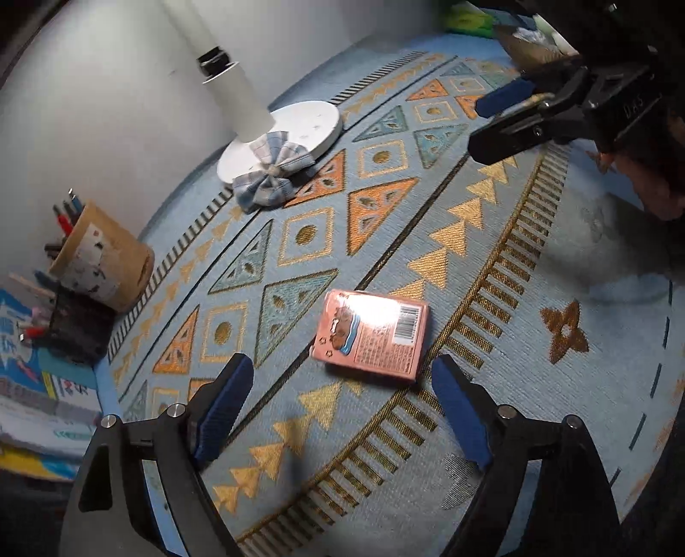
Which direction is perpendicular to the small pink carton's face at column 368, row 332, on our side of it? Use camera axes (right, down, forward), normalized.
(-0.21, -0.36, -0.91)
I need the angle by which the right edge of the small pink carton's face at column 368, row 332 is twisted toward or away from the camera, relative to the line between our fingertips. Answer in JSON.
{"direction": "toward", "degrees": 13}
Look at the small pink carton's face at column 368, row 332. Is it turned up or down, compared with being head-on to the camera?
up
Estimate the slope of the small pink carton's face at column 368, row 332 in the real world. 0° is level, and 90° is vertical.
7 degrees
